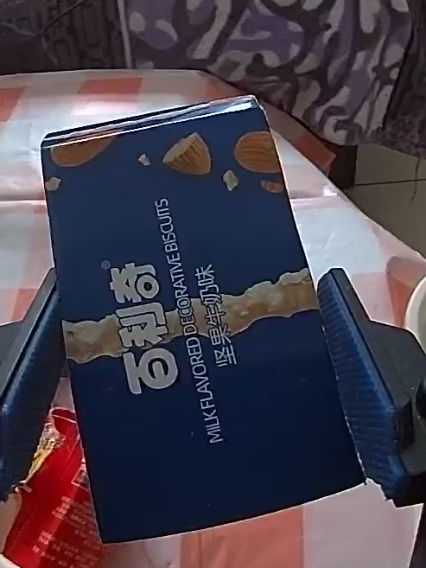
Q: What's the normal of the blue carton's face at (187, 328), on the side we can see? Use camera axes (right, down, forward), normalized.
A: x=0.04, y=-0.23, z=-0.97
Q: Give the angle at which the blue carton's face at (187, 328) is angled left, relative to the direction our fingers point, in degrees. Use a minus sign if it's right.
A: -1
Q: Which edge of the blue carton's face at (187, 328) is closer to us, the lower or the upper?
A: The lower edge.
